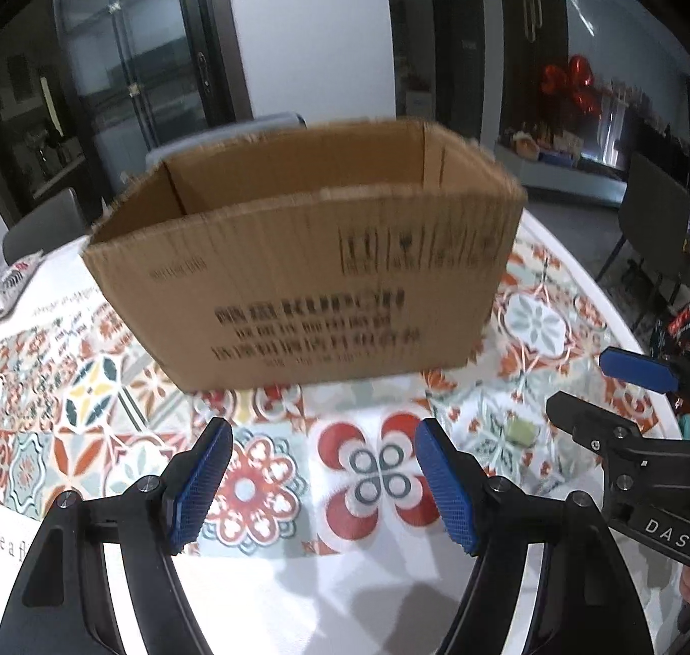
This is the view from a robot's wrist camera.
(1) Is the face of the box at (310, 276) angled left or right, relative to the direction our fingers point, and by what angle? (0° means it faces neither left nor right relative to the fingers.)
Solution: 4° right.
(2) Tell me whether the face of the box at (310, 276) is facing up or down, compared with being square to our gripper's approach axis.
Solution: Down.
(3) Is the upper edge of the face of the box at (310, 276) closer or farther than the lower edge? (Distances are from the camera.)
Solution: Closer.
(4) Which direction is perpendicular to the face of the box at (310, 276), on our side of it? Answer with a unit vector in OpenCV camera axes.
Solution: x=0.09, y=0.77, z=-0.63
